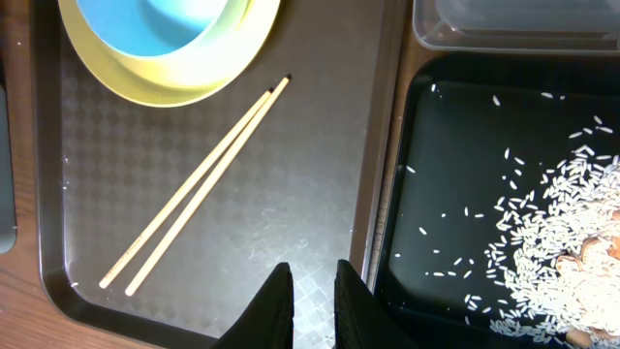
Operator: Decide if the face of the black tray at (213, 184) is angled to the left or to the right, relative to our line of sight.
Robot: To the left
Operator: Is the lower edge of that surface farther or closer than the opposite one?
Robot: Farther
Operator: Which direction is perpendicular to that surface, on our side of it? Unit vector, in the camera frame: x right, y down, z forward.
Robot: [-0.22, 0.13, -0.97]
